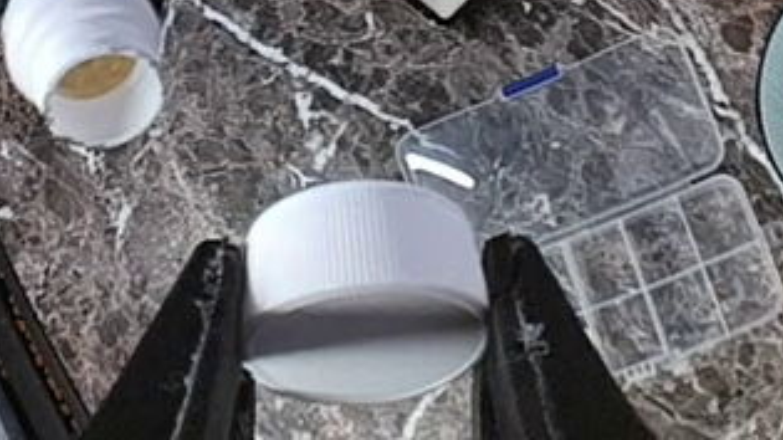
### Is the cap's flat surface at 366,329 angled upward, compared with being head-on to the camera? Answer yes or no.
No.

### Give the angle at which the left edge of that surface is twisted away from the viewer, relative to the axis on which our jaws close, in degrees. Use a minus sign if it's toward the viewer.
-5

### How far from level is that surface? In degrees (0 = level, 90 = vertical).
64°.

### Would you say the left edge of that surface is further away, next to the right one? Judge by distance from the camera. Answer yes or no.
No.

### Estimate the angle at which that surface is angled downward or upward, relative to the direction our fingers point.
0°.

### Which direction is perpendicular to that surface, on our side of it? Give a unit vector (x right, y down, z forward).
[0.11, 0.77, -0.62]

